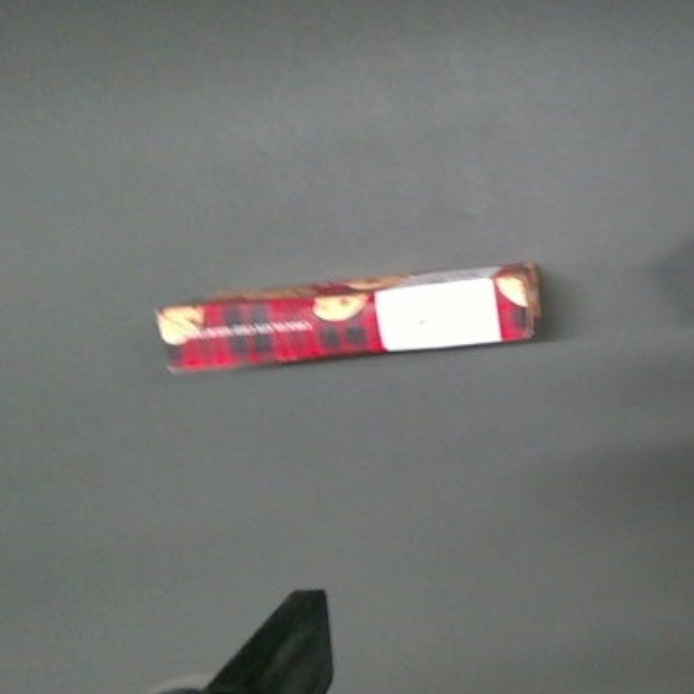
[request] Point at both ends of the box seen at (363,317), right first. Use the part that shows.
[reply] (540,296) and (161,343)
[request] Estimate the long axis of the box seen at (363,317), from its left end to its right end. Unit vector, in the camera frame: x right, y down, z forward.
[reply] [0.97, -0.13, -0.22]
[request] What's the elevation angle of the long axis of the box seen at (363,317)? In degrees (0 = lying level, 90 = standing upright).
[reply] 7 deg.
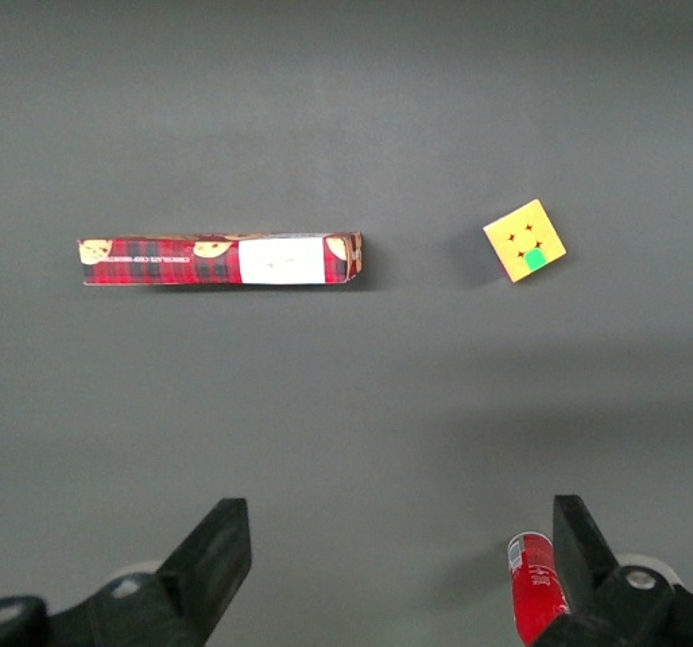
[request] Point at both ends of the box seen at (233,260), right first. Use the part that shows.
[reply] (362,259) and (80,261)
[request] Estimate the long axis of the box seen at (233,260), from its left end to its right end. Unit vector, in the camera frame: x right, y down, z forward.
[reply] [1.00, -0.02, -0.05]
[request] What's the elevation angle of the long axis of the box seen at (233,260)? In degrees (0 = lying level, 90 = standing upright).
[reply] 8 deg.
